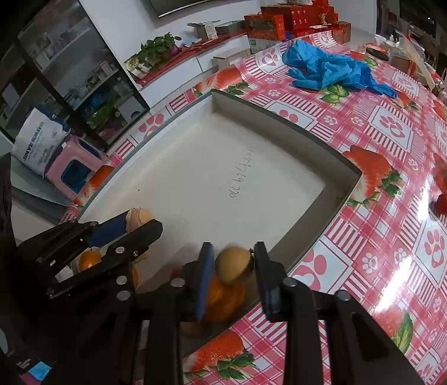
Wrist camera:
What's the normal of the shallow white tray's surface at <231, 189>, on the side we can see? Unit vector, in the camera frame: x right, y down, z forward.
x=-0.26, y=-0.43, z=-0.86
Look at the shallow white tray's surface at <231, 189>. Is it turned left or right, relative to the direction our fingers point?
left
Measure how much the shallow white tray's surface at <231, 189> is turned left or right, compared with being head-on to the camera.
left by 15°
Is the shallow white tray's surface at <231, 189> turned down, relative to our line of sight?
no
